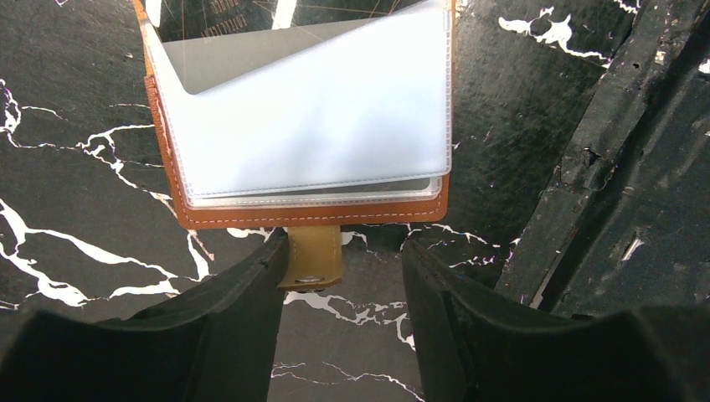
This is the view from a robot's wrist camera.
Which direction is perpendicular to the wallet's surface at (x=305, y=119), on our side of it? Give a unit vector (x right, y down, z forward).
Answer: x=0.00, y=0.35, z=-0.94
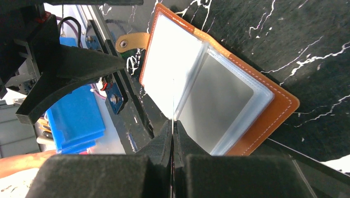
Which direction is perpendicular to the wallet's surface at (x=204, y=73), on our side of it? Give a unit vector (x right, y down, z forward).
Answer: x=-0.72, y=0.28, z=-0.64
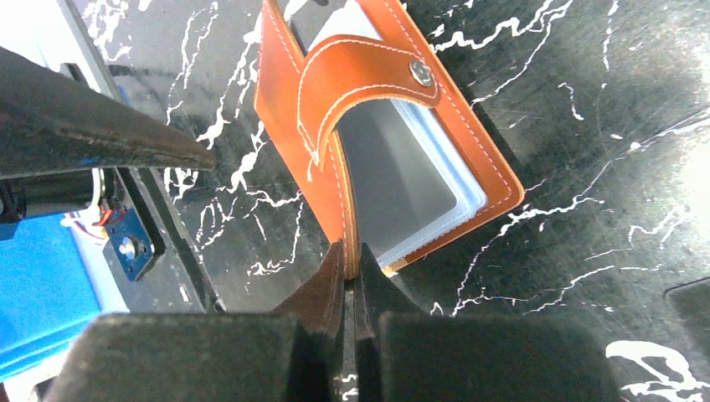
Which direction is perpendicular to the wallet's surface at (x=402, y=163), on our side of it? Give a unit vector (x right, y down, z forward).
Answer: x=-0.57, y=0.18, z=-0.80
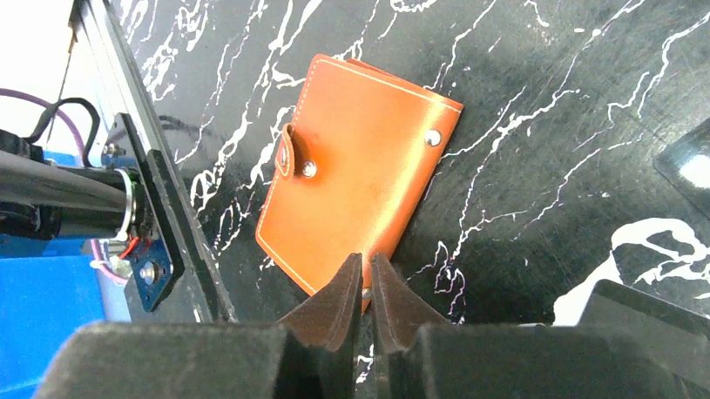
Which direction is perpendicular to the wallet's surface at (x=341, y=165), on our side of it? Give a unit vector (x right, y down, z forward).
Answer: x=-0.63, y=-0.03, z=-0.78
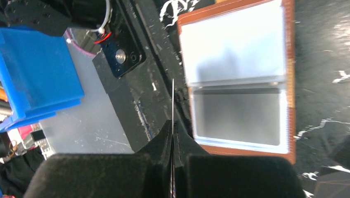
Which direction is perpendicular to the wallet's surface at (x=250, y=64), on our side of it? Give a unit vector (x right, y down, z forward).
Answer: x=-0.56, y=0.32, z=-0.76
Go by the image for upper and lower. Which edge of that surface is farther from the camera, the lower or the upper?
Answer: The lower edge.
